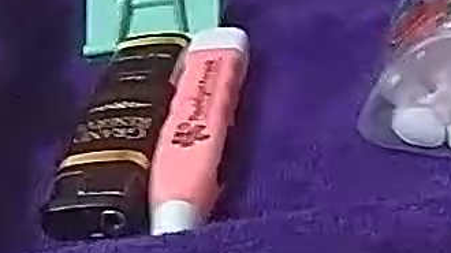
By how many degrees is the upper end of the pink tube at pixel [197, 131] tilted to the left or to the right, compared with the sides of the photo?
right by 13 degrees

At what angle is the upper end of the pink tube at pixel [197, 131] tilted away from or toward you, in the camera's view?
away by 54 degrees

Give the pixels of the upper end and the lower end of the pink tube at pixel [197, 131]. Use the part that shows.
[224, 25] and [174, 238]

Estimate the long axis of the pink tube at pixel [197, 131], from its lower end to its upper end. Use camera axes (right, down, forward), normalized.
x=0.10, y=-0.59, z=0.80

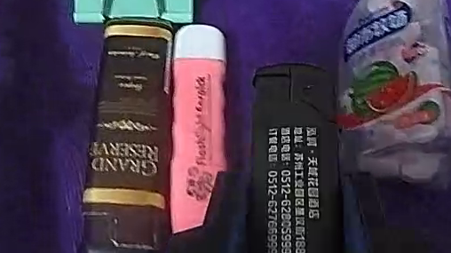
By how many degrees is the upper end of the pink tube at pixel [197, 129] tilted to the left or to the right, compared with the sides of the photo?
right by 2 degrees

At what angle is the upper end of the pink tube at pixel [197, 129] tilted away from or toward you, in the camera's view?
away by 26 degrees

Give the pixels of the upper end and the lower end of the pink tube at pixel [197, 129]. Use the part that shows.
[202, 24] and [194, 233]

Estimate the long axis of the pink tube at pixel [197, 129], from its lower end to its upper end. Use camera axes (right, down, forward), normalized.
x=0.01, y=-0.90, z=0.44

